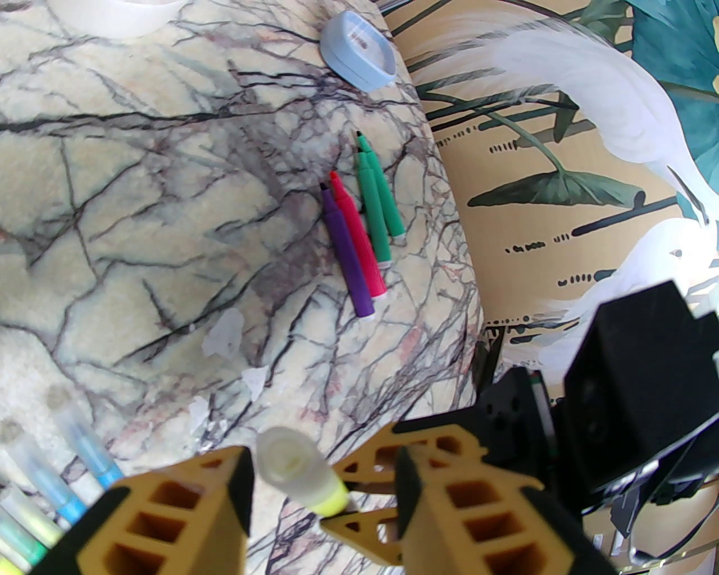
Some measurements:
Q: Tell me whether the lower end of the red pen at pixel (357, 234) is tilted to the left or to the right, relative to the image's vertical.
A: right
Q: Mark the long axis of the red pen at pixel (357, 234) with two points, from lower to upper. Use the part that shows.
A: (381, 297) and (332, 171)
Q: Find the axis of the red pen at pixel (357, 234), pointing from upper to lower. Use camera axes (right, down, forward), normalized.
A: x=0.35, y=0.91, z=0.24
